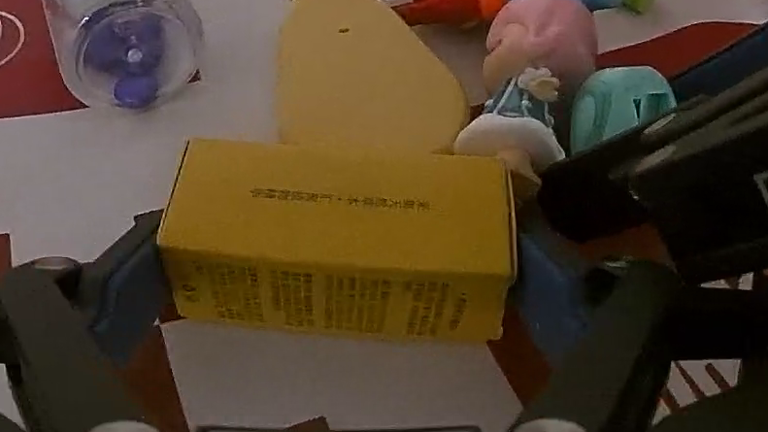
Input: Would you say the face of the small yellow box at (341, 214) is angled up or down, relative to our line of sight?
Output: Up.
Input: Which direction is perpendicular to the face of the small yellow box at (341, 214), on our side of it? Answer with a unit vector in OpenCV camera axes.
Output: (0.05, -0.57, -0.82)
